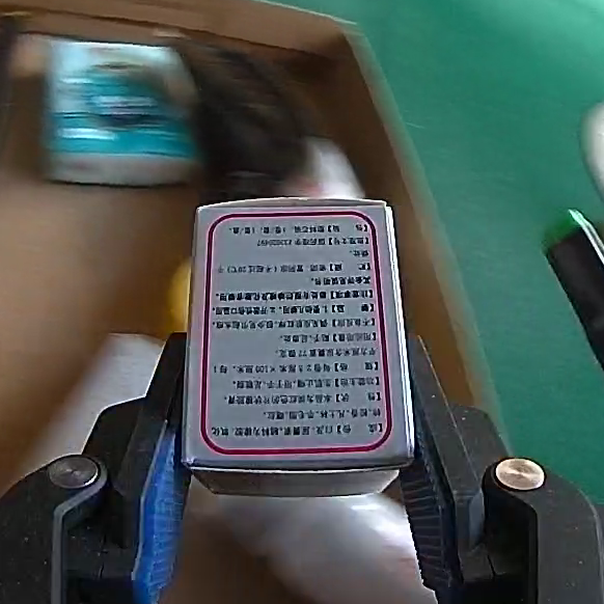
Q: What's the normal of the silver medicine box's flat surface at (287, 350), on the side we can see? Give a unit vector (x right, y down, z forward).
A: x=0.03, y=-0.40, z=-0.92
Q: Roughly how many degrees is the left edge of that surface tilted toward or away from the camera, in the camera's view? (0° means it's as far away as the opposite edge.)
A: 0°
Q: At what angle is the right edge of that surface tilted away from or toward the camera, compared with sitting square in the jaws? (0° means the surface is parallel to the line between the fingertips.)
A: 0°
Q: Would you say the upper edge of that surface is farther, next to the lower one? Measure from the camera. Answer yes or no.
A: Yes
